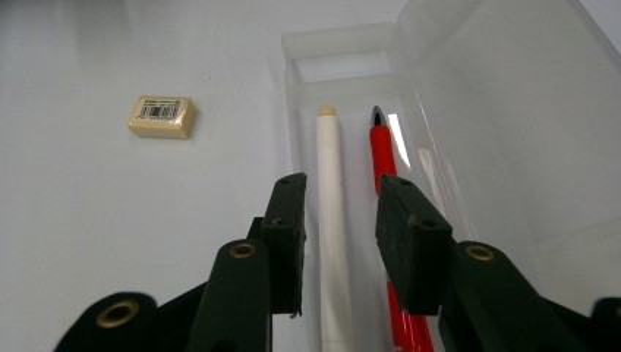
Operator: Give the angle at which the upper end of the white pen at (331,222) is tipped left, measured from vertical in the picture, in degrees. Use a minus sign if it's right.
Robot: 2
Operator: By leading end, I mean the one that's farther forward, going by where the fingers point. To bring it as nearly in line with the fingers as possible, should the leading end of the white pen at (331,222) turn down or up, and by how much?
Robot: Turn it down by 46°.
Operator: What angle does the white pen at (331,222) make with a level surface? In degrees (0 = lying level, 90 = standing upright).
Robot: 1°.
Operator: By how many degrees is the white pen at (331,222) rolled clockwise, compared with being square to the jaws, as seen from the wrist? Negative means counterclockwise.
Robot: -1
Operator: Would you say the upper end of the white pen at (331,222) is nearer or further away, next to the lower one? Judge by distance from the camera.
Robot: Further away.
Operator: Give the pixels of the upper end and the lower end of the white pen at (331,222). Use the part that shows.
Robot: (327,106) and (337,351)
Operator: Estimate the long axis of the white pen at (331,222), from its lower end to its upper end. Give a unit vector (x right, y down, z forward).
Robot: (-0.01, -0.89, 0.46)
